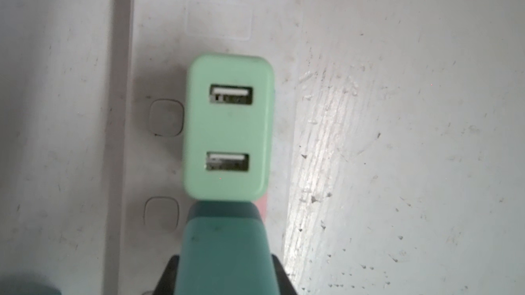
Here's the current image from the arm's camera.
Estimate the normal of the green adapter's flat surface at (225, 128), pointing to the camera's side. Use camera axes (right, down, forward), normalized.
x=0.23, y=0.14, z=-0.96
